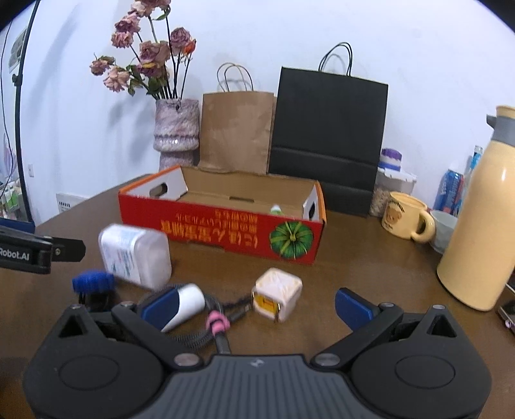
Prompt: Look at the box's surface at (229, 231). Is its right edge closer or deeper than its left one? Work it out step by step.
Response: Normal (right, down, forward): (-0.19, 0.40, -0.90)
Result: Closer

